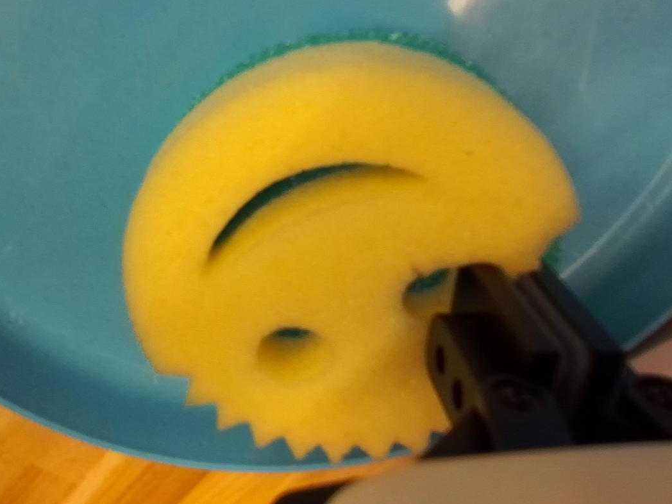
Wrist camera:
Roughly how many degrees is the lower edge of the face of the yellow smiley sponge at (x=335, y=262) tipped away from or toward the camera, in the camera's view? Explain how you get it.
Normal (right, down, forward): x=0.12, y=0.50, z=-0.86
Result: 31° away from the camera.
